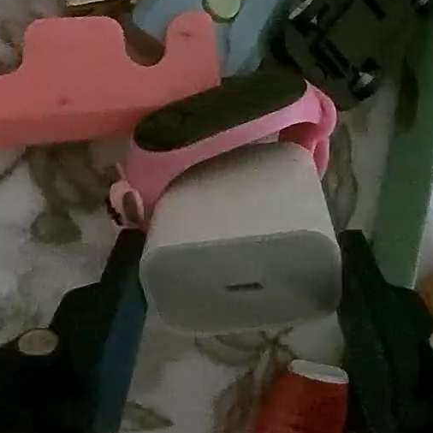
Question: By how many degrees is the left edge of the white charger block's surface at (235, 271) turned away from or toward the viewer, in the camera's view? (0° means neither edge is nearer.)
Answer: 0 deg

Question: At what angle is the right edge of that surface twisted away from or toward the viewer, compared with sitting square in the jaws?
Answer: 0 deg

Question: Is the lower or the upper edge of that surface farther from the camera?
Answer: The lower edge

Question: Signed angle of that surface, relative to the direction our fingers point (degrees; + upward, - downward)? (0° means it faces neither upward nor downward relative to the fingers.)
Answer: -4

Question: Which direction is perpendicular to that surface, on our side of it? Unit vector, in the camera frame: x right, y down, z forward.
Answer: [-0.03, 0.51, -0.86]

